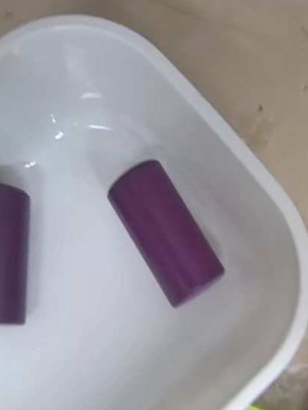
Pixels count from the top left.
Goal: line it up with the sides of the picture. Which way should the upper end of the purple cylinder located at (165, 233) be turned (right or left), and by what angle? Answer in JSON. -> {"turn": "right", "degrees": 29}
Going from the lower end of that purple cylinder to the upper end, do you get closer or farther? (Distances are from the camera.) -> Farther
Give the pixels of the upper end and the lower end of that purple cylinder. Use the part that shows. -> (130, 169) and (198, 294)
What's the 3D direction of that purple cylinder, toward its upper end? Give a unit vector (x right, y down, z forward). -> x=-0.49, y=-0.83, z=0.24
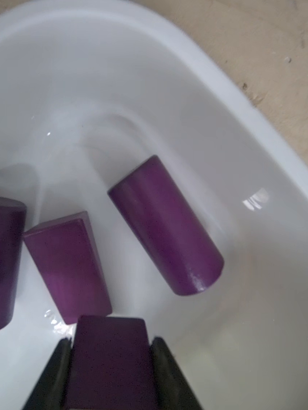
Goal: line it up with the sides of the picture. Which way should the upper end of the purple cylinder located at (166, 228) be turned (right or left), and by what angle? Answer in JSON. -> {"turn": "right", "degrees": 32}
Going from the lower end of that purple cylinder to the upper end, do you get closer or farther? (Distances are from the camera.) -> Closer
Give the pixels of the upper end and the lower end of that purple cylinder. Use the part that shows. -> (131, 171) and (205, 289)
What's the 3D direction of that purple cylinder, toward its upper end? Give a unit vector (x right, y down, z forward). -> x=-0.55, y=-0.82, z=-0.17
